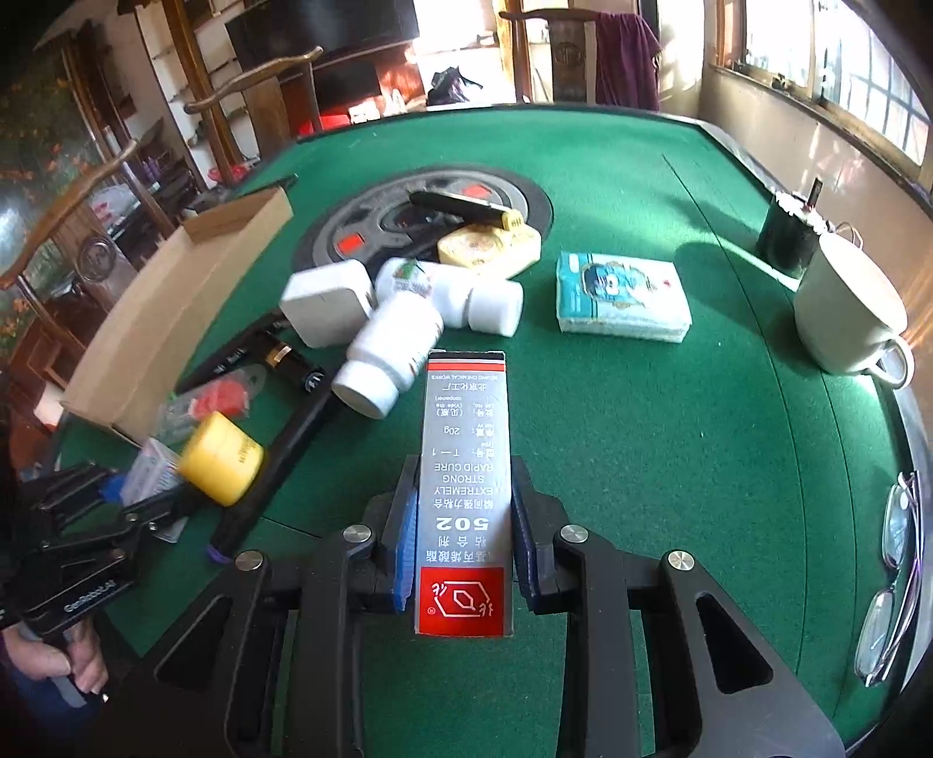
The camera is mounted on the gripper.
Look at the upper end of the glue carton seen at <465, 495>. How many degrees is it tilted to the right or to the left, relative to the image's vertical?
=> to the right by 2°
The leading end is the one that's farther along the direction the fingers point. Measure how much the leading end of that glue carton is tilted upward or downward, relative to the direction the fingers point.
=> upward by 45°
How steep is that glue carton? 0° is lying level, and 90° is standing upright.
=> 4°
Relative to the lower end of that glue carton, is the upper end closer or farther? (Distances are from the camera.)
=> farther
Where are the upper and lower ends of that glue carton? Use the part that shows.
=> <469, 350> and <459, 638>
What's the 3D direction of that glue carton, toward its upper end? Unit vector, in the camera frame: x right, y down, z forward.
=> [0.03, -0.86, 0.51]
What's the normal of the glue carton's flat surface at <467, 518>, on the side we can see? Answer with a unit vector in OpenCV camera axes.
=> [-0.05, -0.51, -0.86]
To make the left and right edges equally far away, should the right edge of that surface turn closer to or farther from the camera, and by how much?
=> turn it farther from the camera by 2°
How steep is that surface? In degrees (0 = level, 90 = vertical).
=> 6°
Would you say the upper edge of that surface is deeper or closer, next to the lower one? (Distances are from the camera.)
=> deeper
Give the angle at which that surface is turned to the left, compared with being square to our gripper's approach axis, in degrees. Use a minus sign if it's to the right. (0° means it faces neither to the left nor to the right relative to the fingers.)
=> 5
